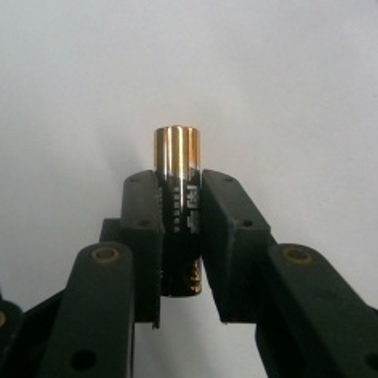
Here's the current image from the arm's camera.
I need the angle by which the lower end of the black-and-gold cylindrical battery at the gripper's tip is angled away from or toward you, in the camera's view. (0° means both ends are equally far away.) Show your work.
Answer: Ends: lower (184, 295); upper (177, 125)
Axis, upper to lower (right, down, forward): (0.05, 0.99, -0.17)
Result: Toward me by 7 degrees
